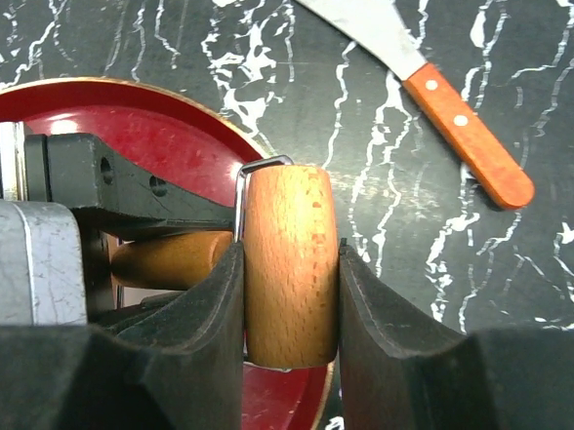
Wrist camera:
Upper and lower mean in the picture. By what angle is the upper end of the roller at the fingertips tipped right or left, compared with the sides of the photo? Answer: 1 degree left
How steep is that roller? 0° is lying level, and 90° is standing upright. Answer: 7 degrees
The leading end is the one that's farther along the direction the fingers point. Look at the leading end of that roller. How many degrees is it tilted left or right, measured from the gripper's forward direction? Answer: 0 degrees
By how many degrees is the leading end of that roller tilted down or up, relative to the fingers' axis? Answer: 28 degrees up
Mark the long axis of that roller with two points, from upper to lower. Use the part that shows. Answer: (287, 165) and (288, 368)
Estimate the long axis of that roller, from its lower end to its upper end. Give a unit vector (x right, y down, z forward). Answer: (-0.01, -0.99, 0.17)
